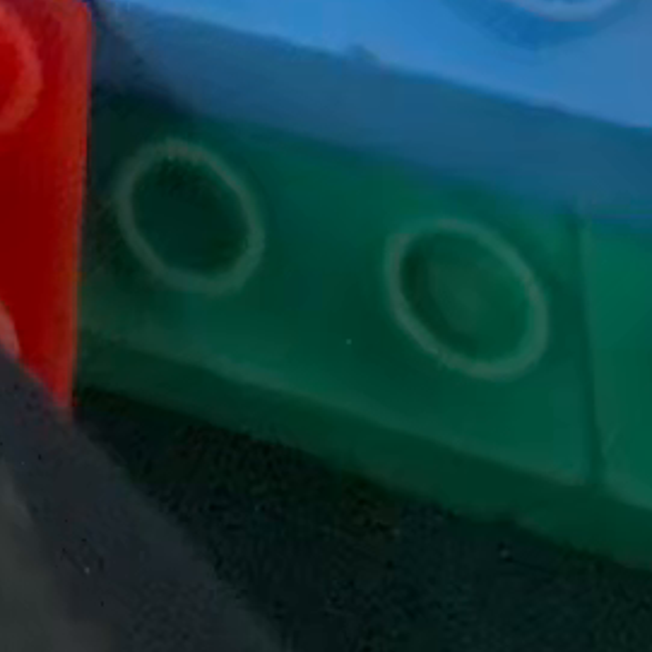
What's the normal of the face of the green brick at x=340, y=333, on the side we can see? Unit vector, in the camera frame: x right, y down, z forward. (0.25, -0.21, -0.94)
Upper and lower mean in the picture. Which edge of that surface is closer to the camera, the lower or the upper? the lower edge
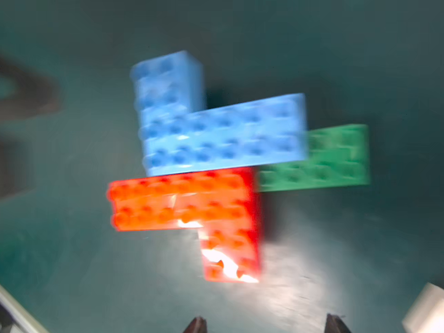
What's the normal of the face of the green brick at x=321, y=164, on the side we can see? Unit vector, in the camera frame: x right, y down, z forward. (-0.35, 0.05, -0.93)
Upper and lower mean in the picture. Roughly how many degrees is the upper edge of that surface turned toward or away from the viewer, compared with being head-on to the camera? toward the viewer by 2°
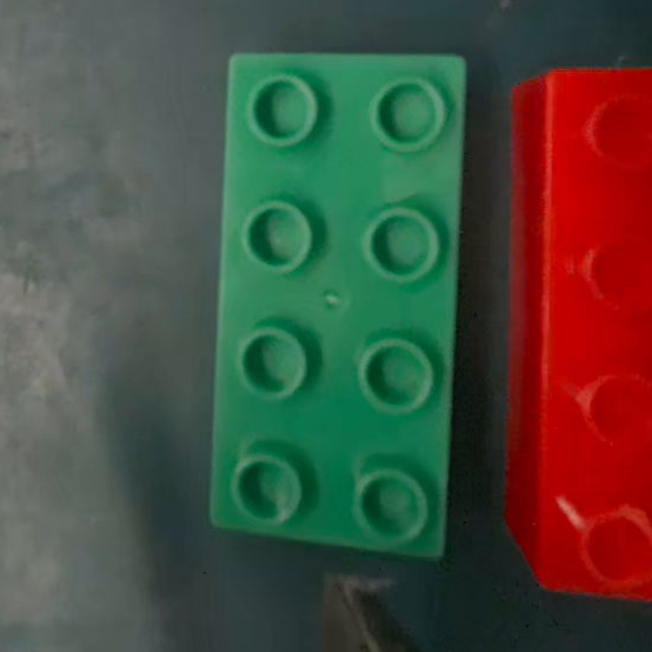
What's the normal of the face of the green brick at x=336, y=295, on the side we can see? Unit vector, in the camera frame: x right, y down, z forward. (0.04, 0.16, -0.99)
